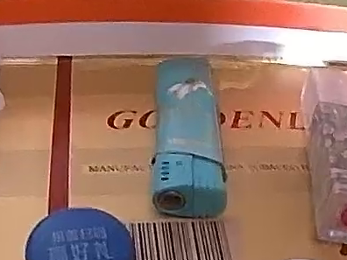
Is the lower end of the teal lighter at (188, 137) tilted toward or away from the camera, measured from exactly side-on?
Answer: toward the camera
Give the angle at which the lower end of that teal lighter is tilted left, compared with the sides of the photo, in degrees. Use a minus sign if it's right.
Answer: -1
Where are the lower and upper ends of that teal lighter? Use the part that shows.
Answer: (190, 217) and (186, 57)
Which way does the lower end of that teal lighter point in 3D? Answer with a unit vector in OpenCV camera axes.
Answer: x=0.00, y=0.61, z=-0.79
